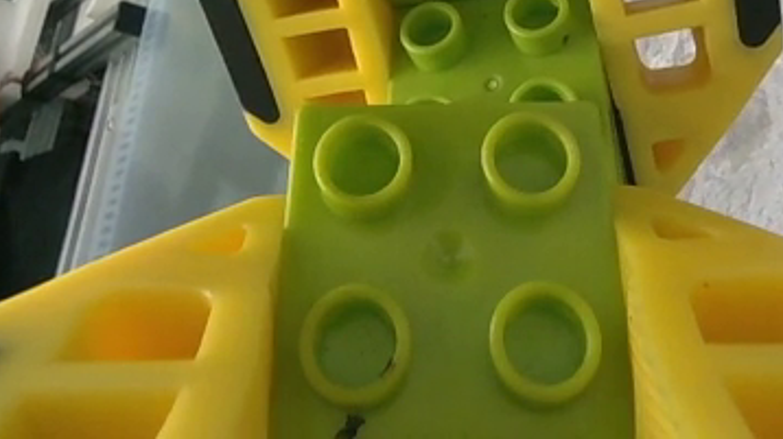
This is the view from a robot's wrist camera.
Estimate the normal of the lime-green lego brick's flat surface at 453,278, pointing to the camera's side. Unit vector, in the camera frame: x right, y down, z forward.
(-0.12, -0.30, -0.95)
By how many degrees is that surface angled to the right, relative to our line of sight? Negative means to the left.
-3
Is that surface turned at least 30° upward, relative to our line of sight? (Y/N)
N
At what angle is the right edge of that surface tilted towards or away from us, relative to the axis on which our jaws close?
3° towards
